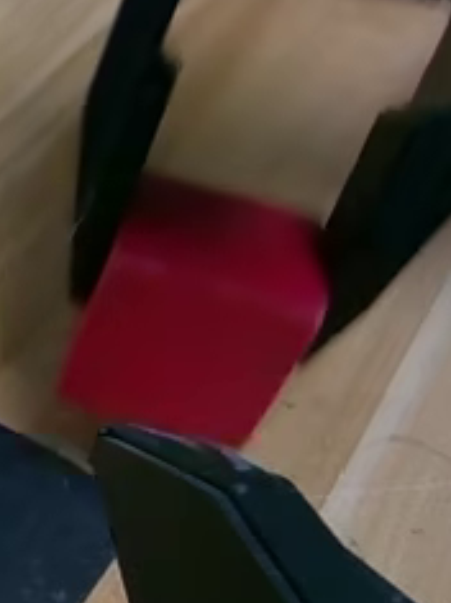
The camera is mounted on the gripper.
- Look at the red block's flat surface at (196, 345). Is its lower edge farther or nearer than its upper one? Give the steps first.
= Normal (right, down, forward): [-0.07, 0.56, -0.83]
Result: Farther
